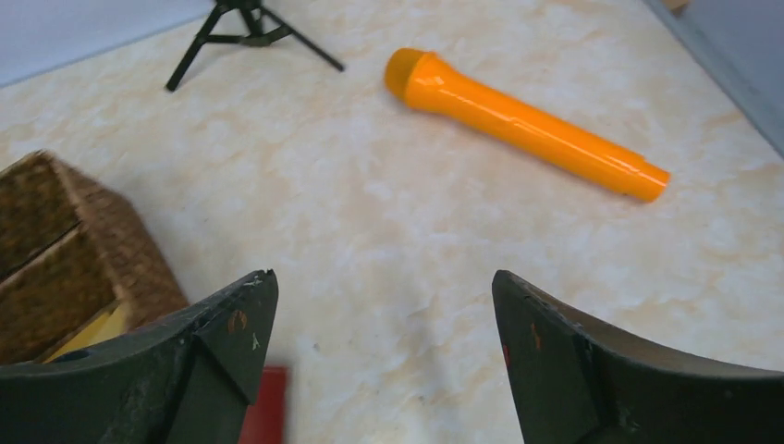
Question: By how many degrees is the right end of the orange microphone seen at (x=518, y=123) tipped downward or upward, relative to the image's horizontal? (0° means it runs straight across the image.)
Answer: 26 degrees downward

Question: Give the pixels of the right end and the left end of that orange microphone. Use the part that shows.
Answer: (x=661, y=192) and (x=388, y=61)

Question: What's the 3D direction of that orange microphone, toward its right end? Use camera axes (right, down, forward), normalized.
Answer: (0.84, 0.49, -0.24)

